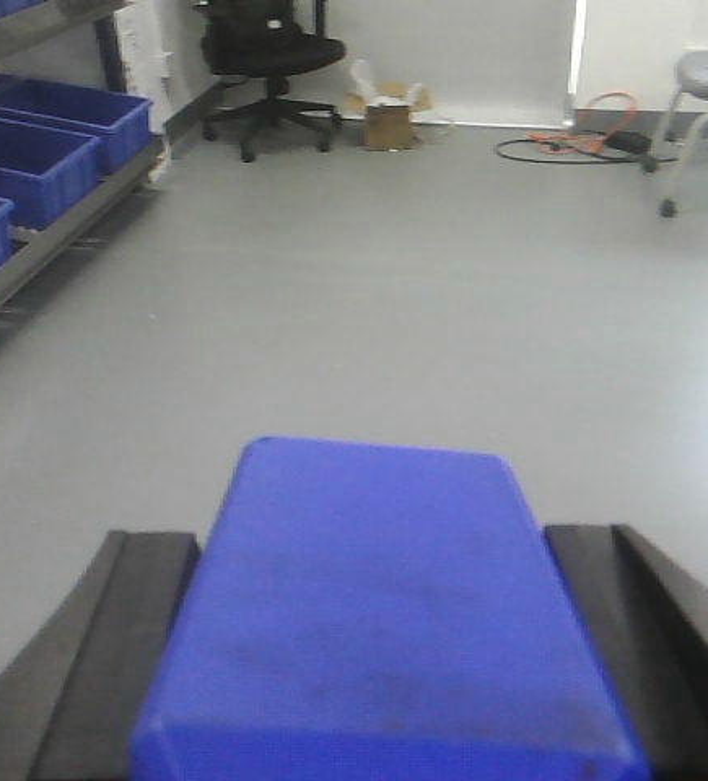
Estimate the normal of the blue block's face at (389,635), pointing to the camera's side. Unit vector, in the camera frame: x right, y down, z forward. [0.04, -0.92, -0.40]
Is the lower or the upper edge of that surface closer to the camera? lower
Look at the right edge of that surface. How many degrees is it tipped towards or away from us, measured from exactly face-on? 5° away
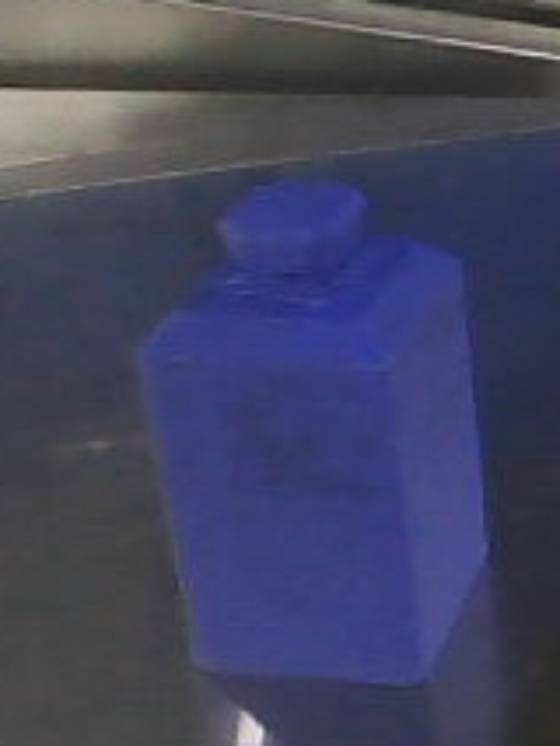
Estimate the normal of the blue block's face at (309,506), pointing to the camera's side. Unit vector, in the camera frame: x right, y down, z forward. [-0.36, 0.50, -0.79]
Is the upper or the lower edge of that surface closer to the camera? upper
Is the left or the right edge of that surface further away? left
